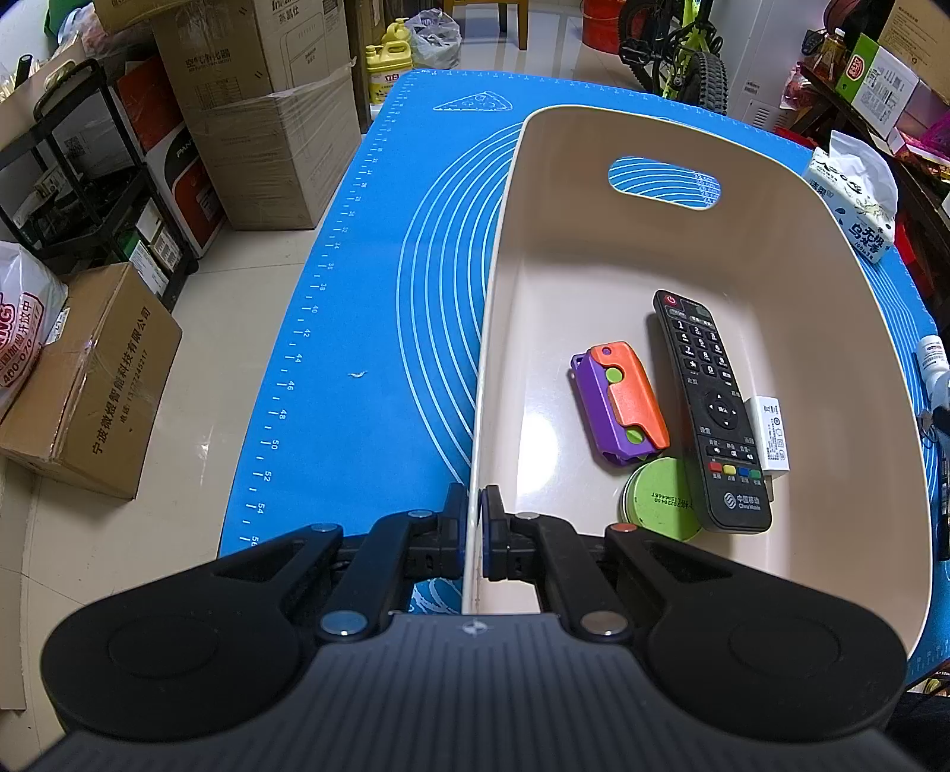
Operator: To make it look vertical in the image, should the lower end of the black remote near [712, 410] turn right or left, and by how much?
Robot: turn it left by 12°
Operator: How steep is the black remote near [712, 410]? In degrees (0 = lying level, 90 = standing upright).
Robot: 9°
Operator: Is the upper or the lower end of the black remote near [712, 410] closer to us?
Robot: the lower end
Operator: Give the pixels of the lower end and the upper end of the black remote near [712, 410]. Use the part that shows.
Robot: [733, 538] and [677, 284]
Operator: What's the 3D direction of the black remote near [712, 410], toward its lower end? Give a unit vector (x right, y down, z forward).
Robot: [-0.10, 0.80, -0.59]
